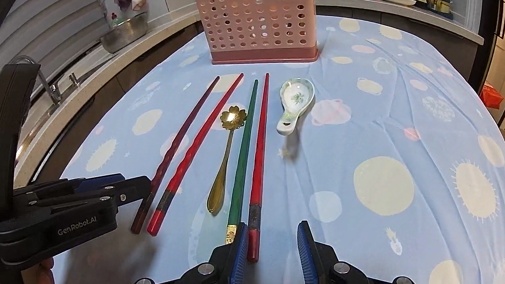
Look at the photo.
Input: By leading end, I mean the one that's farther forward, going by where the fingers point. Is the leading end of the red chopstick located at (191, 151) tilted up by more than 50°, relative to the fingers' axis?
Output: no
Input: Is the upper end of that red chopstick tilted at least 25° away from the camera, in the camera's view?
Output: yes
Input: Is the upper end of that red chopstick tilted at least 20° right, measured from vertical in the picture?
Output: yes
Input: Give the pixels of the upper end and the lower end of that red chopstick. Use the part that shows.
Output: (242, 73) and (150, 234)
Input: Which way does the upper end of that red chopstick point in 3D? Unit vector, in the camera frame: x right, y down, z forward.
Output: [0.27, -0.70, 0.67]
